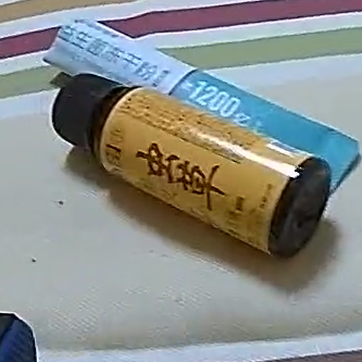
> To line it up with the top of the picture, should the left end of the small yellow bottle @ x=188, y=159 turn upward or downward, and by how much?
Turn it down by 26°
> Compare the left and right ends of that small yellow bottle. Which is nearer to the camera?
Right
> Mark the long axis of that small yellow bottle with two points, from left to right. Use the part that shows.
x=57, y=94 and x=318, y=223
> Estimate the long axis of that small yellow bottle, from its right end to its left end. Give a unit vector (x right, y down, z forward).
(-0.77, -0.40, 0.50)
